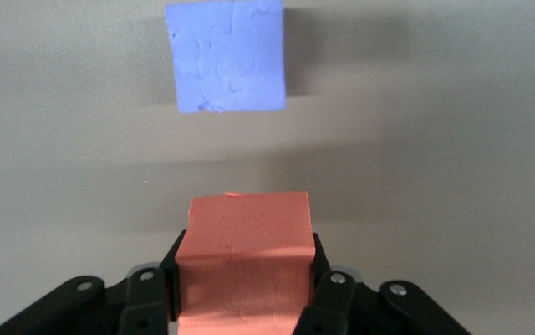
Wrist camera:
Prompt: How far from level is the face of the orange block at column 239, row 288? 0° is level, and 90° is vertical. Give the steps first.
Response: Normal (right, down, forward): x=0.05, y=0.26, z=-0.96
Up: x=-0.03, y=0.40, z=-0.92
Result: 10 degrees

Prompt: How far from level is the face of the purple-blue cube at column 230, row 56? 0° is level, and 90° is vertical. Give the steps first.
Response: Normal (right, down, forward): x=0.00, y=0.41, z=-0.91
Up: x=-0.03, y=0.40, z=-0.92
Result: 2 degrees

